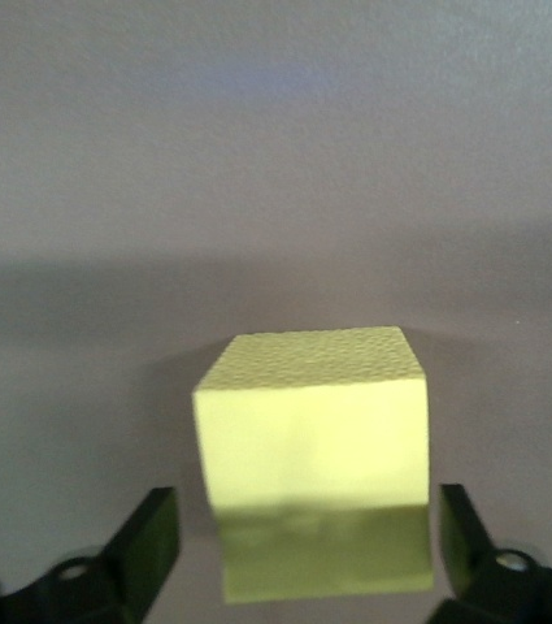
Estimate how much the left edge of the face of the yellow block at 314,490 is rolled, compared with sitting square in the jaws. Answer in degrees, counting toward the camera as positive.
0
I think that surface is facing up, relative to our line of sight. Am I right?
nope
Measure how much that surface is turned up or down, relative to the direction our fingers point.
7 deg down
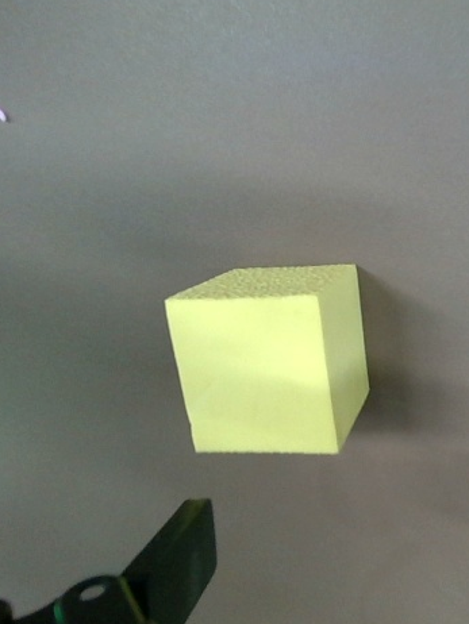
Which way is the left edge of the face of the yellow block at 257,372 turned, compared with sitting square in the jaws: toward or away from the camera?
away
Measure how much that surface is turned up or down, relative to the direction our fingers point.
7 deg down
